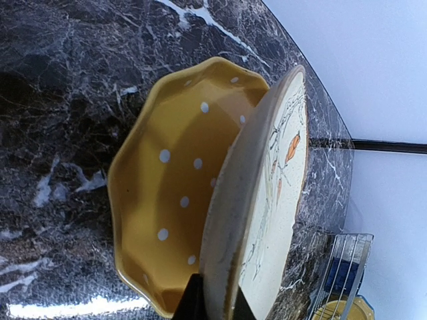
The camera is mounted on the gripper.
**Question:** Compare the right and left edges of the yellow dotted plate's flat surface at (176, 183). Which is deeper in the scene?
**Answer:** The right edge

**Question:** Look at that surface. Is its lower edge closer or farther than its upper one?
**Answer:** Farther

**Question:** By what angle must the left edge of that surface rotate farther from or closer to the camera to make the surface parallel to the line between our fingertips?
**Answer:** Turn it farther from the camera by 46 degrees

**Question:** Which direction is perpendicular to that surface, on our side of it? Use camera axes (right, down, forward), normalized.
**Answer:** [0.73, 0.07, -0.68]

